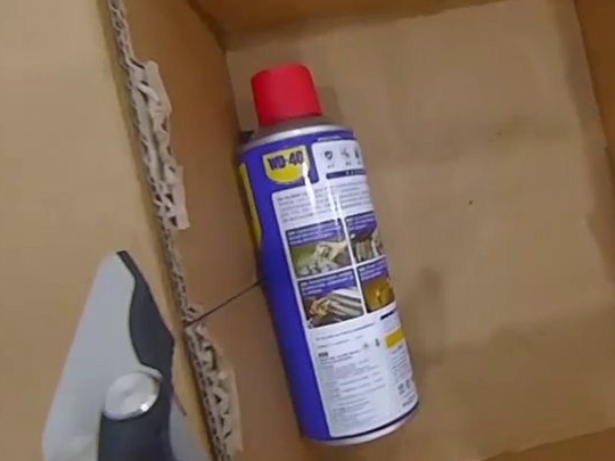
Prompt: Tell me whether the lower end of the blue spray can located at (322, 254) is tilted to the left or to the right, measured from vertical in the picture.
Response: Right.

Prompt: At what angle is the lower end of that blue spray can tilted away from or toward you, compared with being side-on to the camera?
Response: 3 degrees away.

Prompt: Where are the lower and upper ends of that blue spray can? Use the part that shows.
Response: (365, 443) and (281, 66)

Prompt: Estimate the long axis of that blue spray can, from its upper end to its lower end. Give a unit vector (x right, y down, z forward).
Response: (0.21, 0.98, -0.01)

